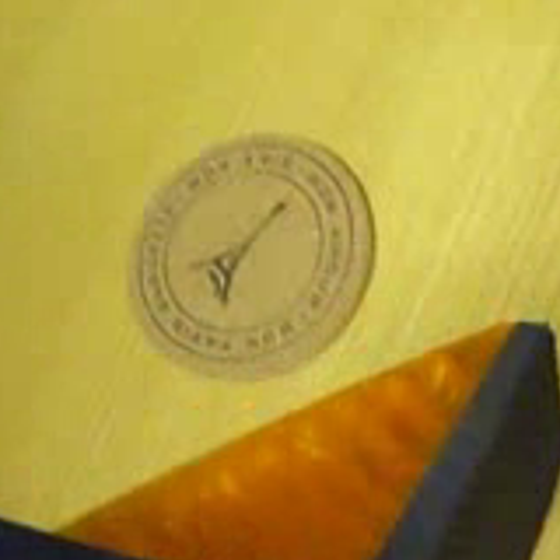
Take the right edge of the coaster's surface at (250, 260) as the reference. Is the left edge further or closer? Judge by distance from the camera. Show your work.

Normal (right, down, forward): [-0.53, -0.29, -0.80]
Result: Further

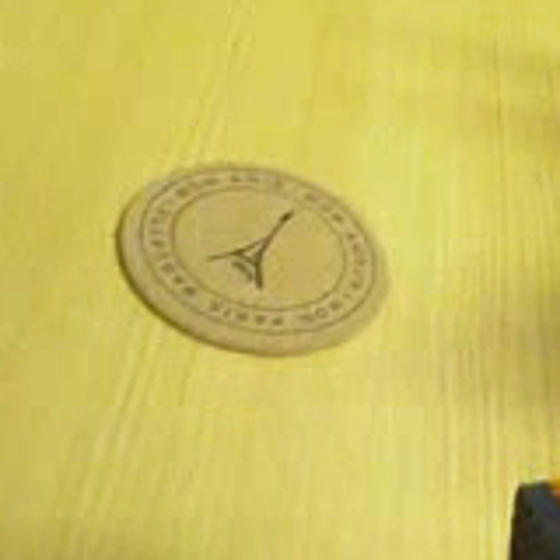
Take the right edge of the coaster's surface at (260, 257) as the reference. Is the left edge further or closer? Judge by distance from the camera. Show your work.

Normal (right, down, forward): [0.24, -0.61, -0.76]
Result: Closer

